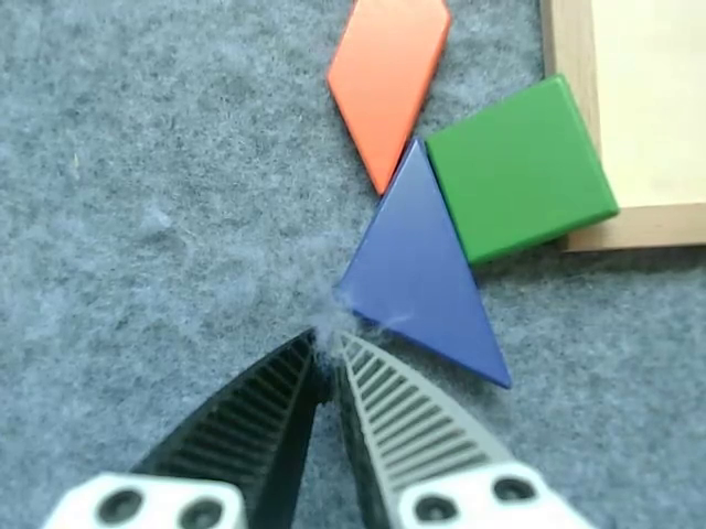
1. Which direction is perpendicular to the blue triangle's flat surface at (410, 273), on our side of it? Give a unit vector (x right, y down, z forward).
(-0.02, -0.10, -0.99)
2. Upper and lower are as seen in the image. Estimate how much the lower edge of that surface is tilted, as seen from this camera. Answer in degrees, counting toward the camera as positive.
5
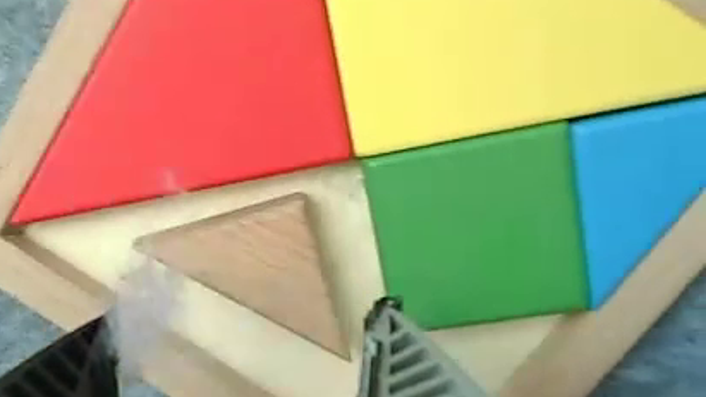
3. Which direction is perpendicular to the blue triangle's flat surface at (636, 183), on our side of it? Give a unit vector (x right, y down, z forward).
(0.09, 0.26, -0.96)
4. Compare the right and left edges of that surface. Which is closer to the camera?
Left.
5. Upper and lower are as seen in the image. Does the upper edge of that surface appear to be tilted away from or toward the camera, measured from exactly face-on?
Toward.
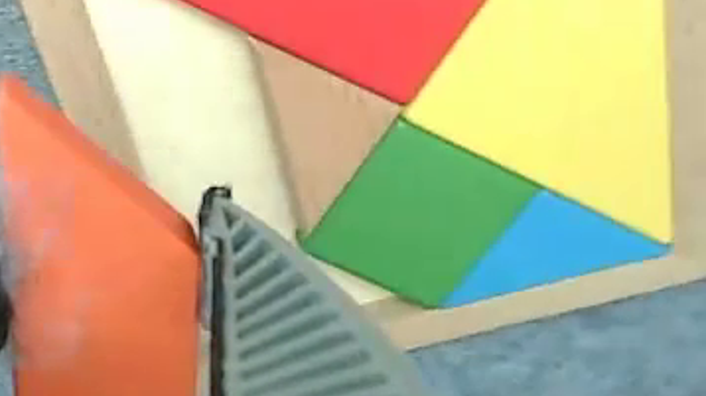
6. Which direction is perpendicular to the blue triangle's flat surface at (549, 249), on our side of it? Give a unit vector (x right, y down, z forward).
(0.24, 0.54, -0.81)
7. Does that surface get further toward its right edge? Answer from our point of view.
Yes.
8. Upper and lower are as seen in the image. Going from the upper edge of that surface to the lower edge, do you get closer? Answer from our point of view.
No.
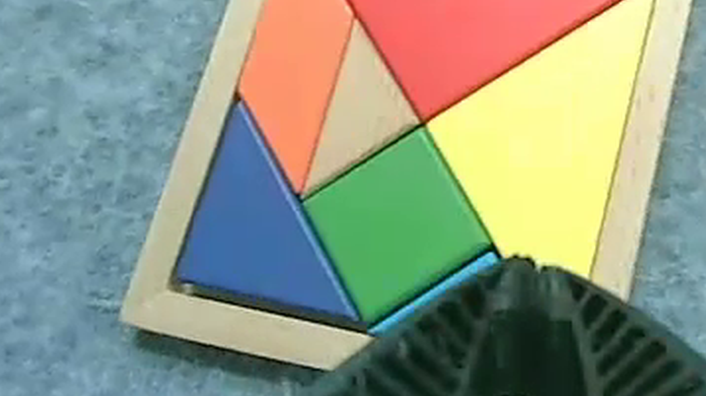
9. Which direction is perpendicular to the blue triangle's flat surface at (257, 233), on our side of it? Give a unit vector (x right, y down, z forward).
(-0.34, -0.17, -0.93)
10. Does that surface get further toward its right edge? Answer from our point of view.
No.
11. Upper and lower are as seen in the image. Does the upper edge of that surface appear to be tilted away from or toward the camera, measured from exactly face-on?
Away.
